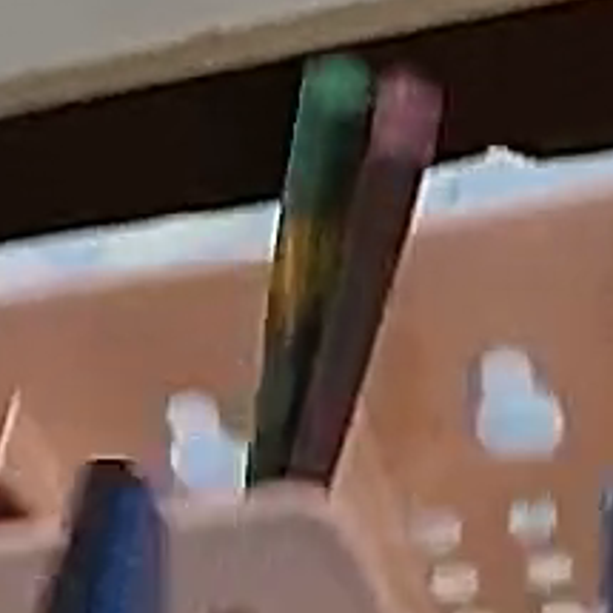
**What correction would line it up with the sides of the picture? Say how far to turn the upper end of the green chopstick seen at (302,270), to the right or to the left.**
turn it 11° left

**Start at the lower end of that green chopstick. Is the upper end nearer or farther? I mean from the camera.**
nearer

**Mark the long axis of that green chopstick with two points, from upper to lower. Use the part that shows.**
(344,54) and (261,485)

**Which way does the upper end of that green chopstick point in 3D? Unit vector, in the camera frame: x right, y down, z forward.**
[0.13, -0.64, -0.76]

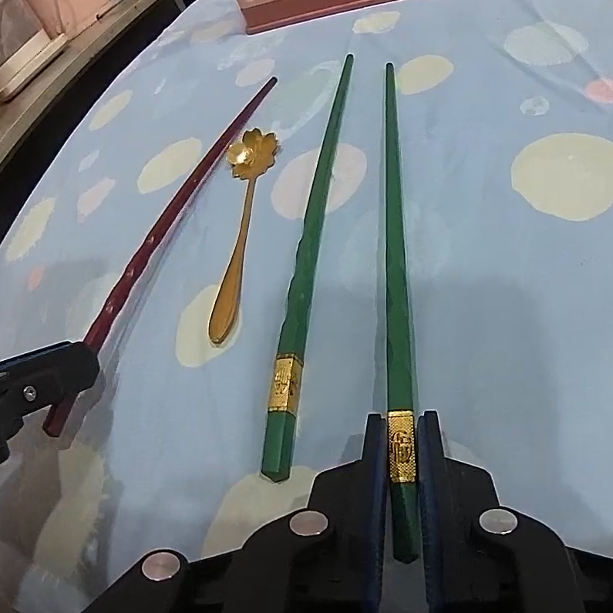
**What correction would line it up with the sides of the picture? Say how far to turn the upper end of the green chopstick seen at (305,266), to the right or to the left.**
turn it 10° left

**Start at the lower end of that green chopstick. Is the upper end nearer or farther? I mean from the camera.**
farther

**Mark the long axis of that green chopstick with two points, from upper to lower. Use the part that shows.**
(351,54) and (273,481)

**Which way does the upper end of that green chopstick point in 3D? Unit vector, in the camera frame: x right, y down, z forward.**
[0.13, -0.83, 0.54]

